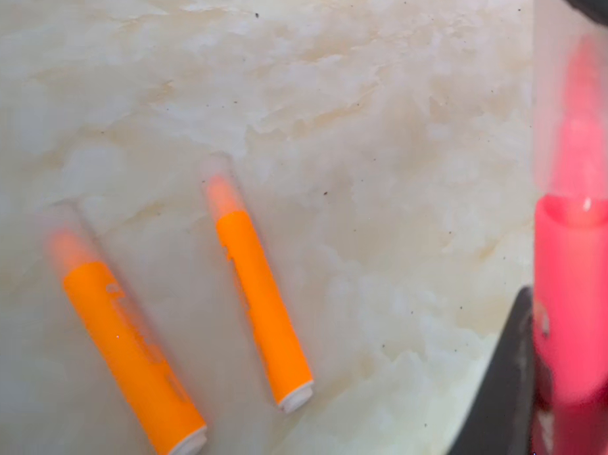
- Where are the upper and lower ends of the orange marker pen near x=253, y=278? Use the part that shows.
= x=210, y=156 and x=298, y=407
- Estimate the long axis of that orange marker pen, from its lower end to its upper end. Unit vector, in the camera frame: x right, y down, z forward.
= [-0.39, -0.84, 0.39]
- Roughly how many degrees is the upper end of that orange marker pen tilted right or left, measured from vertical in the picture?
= Left by 19 degrees
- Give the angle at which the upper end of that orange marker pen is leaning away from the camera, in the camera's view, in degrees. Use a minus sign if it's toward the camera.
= 22
